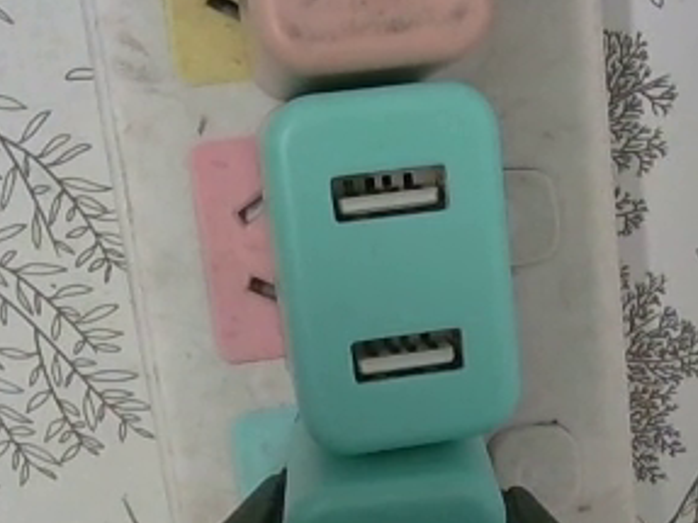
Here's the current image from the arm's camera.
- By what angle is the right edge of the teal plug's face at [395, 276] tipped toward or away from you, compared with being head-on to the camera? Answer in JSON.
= {"direction": "toward", "degrees": 1}
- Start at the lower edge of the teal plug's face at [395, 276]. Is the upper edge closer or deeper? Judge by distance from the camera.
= Closer.
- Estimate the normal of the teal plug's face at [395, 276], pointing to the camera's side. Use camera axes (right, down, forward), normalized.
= [-0.07, 0.18, -0.98]
